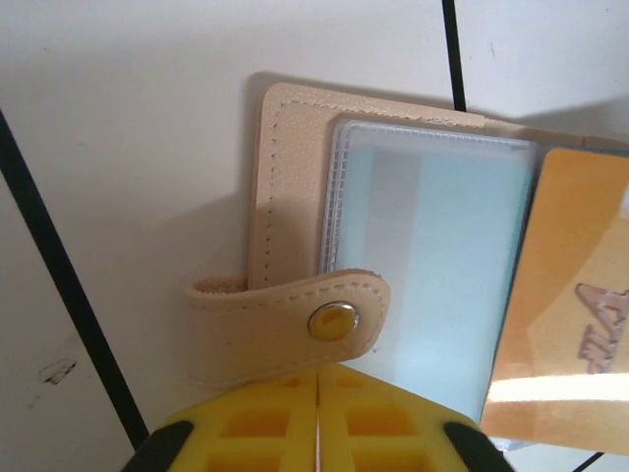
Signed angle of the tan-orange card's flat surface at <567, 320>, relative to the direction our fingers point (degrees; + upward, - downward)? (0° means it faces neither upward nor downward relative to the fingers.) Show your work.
Normal (right, down, forward): [0.01, 0.21, -0.98]
Fingers: [0.00, -0.44, 0.90]
Result: 14
